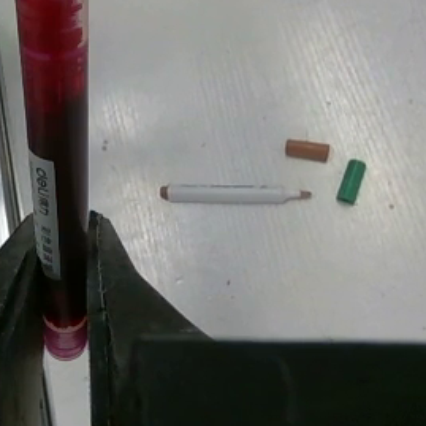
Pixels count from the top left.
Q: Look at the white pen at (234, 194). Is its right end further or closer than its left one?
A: Closer
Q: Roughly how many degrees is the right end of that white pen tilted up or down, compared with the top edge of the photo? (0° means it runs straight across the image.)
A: Down by 1°
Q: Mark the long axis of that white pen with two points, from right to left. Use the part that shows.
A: (311, 195) and (160, 193)
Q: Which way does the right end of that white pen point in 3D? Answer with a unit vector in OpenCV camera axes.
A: [0.98, 0.02, -0.19]
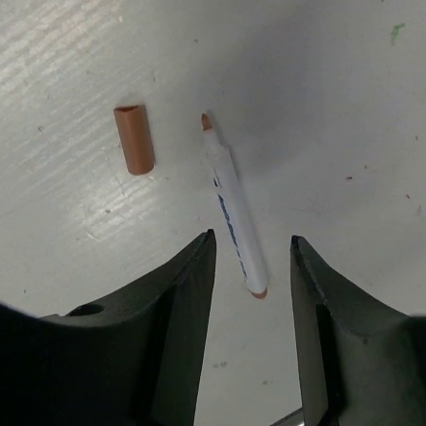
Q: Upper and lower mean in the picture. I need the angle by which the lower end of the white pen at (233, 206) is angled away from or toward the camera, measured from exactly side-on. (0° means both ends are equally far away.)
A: Away by 29°
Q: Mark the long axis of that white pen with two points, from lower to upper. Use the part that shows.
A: (264, 297) and (203, 114)
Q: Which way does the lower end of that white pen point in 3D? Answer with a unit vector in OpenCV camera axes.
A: [0.30, 0.84, 0.45]
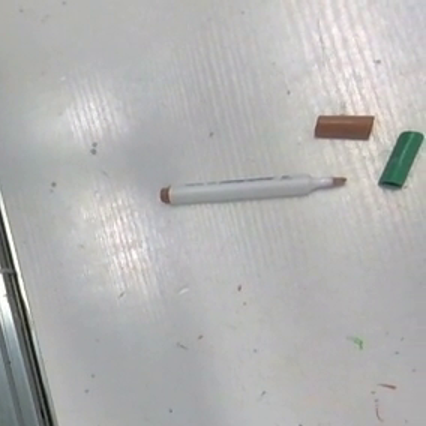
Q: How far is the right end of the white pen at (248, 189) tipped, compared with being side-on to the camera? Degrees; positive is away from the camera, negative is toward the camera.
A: -7
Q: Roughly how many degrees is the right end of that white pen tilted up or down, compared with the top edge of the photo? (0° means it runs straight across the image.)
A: Up by 5°
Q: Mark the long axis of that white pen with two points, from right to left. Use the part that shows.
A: (345, 181) and (161, 196)
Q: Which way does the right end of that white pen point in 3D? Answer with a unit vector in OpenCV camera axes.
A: [0.99, -0.02, -0.16]
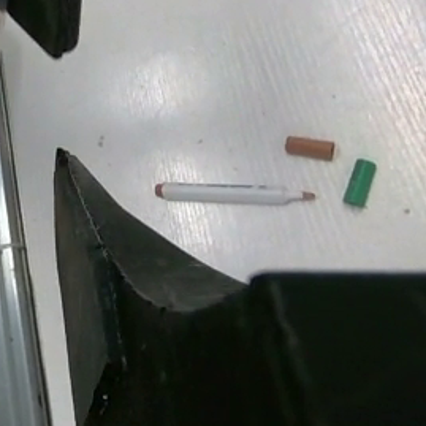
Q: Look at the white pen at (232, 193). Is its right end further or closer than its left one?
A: Closer
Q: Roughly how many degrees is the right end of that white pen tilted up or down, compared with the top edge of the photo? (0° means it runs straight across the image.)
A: Down by 2°
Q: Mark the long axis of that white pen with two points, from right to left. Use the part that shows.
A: (314, 197) and (155, 190)
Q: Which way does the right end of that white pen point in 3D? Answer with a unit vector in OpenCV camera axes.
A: [0.96, 0.03, -0.28]
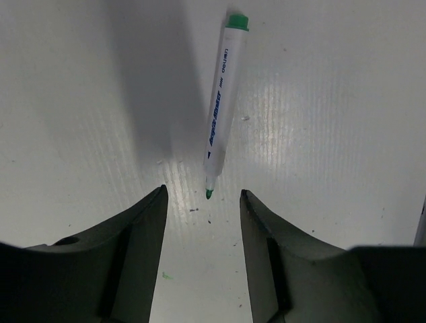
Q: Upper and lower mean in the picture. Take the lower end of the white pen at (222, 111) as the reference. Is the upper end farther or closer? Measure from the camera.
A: Closer
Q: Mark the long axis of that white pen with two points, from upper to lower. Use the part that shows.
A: (238, 13) and (207, 198)
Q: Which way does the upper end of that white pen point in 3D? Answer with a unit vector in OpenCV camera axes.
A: [0.15, -0.89, -0.44]
